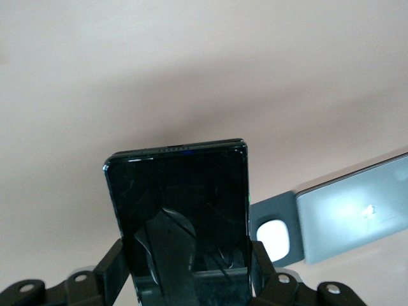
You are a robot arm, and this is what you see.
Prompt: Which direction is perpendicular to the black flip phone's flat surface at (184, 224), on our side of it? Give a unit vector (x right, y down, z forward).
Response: (-0.01, 0.28, -0.96)

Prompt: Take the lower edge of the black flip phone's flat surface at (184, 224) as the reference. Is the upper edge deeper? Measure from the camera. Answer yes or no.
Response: No

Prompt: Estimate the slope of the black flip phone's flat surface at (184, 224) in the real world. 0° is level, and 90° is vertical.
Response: 13°

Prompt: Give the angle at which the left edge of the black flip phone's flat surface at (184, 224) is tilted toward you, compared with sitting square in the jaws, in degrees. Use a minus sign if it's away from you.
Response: 0

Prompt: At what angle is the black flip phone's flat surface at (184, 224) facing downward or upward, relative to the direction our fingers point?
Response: Downward by 12°

